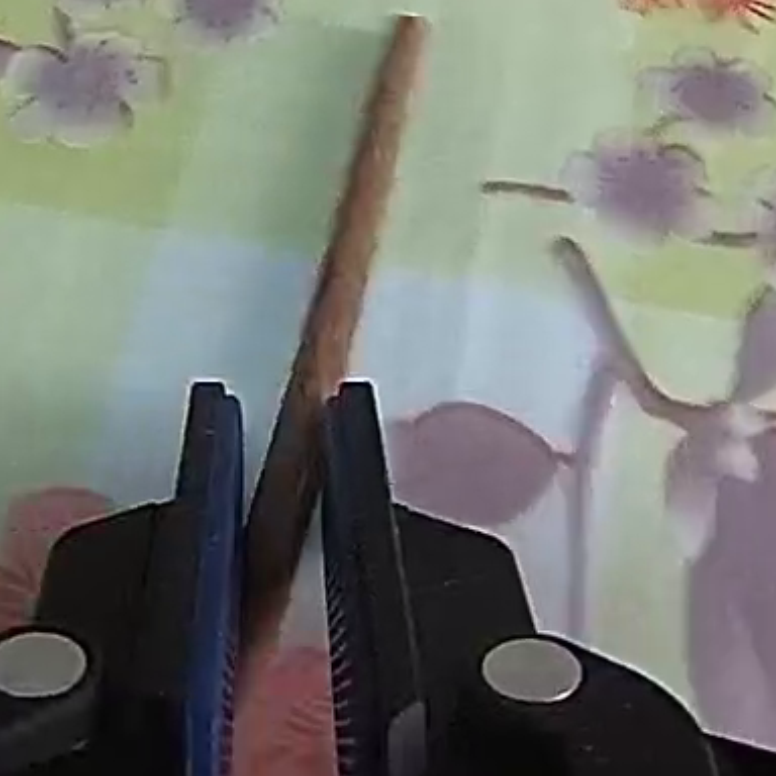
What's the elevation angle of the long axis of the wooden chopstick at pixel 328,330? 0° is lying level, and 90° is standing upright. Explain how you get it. Ends: upper 410,15; lower 241,643
Axis, lower to upper (right, down, forward): (0.20, -0.86, 0.47)
Up: (0.04, -0.46, -0.89)
Result: 1°
